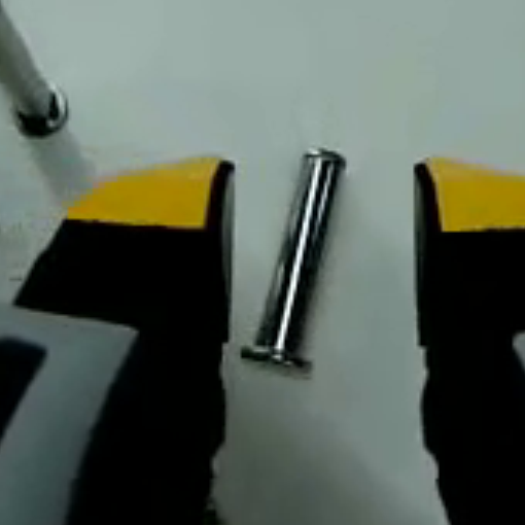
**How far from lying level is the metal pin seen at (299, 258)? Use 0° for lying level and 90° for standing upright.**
2°

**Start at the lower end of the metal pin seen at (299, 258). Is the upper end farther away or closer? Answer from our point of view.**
Farther away

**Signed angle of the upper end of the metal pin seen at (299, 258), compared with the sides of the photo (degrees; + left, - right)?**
-14

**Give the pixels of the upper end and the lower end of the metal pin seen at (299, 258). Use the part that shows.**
(326, 149) and (271, 365)

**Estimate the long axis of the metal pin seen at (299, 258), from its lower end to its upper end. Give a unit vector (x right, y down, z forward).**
x=0.25, y=-0.94, z=0.22

